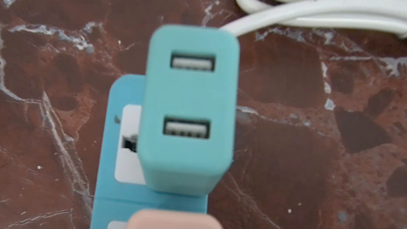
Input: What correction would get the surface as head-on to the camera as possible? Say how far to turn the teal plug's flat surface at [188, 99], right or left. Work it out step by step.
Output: Normal (right, down, forward): x=0.10, y=-0.39, z=-0.92
Result: Turn it left by 3 deg.
